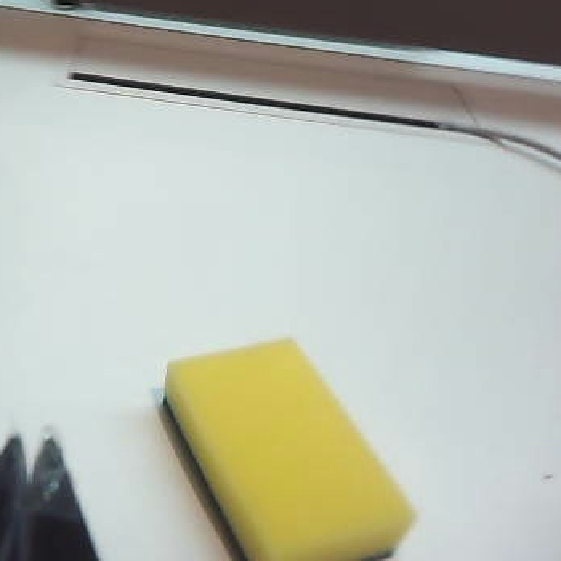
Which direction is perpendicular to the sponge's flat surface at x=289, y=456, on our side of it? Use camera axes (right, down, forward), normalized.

[0.23, -0.73, -0.64]

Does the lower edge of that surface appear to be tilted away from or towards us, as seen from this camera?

Towards.

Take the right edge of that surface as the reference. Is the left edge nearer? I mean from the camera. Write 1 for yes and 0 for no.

1

